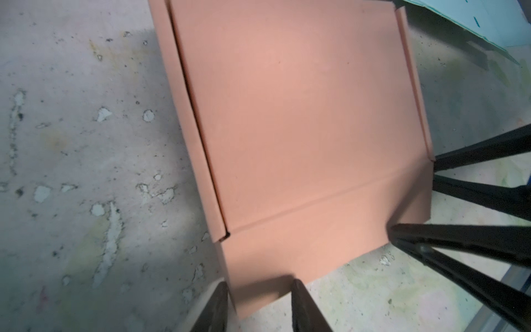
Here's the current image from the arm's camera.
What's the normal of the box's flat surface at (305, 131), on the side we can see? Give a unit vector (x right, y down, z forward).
x=0.36, y=-0.13, z=-0.93
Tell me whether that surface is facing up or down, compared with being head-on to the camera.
up
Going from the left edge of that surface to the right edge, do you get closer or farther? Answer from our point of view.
farther
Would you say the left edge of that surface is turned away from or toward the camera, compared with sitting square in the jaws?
toward
